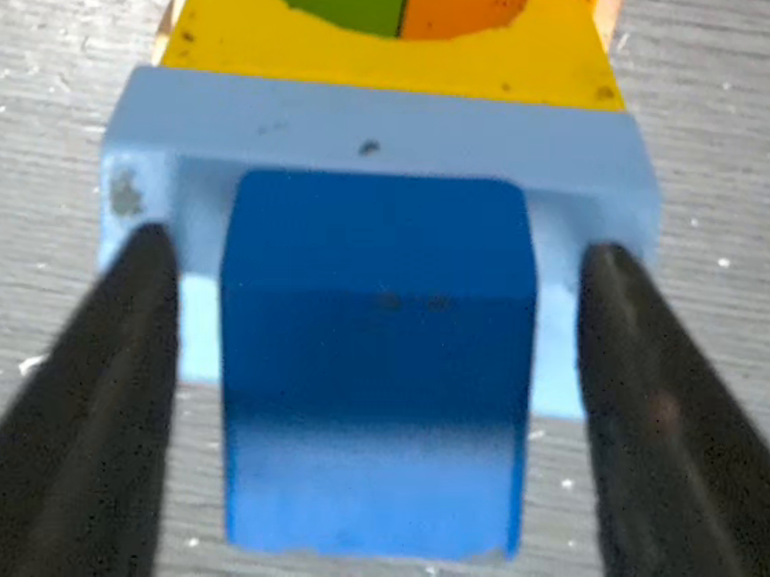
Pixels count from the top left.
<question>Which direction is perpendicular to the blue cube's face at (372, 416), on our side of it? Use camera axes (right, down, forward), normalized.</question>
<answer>x=-0.04, y=0.66, z=-0.75</answer>
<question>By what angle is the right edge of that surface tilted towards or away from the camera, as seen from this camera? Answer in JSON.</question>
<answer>{"direction": "towards", "degrees": 4}</answer>
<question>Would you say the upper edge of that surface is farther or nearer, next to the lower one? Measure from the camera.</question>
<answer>nearer</answer>
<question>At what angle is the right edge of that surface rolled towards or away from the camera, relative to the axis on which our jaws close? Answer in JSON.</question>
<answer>{"direction": "towards", "degrees": 3}</answer>
